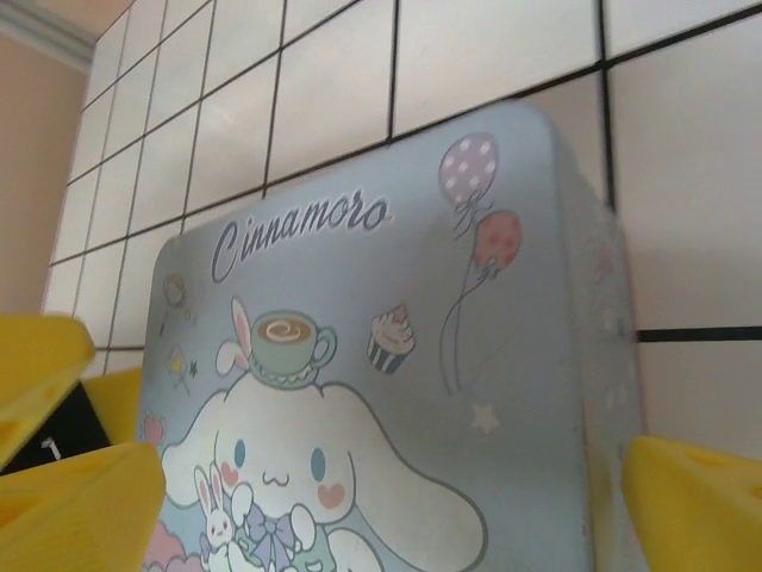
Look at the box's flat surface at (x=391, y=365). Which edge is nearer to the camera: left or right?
Right

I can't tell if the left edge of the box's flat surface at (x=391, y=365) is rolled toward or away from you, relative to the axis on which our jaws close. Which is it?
Away

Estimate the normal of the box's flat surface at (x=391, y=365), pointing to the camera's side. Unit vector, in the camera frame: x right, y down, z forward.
[-0.63, -0.18, -0.76]

